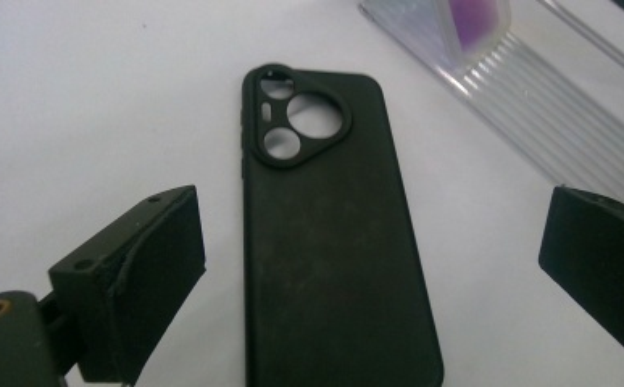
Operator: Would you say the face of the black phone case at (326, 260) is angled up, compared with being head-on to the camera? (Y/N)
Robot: Y
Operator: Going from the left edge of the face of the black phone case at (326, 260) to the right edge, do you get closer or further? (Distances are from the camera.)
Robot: further
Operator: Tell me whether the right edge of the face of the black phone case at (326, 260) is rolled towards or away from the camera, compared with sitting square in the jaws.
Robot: away
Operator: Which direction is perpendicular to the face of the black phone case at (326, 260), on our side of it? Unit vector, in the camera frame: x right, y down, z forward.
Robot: (0.15, -0.42, -0.89)
